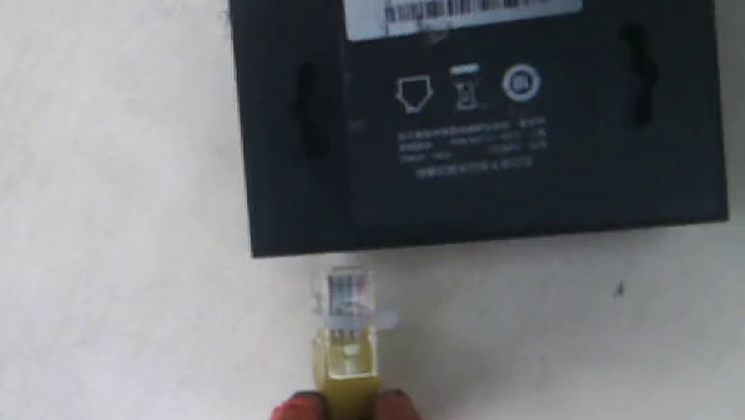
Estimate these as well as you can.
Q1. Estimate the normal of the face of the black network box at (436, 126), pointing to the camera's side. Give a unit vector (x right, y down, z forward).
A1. (-0.07, -0.01, -1.00)

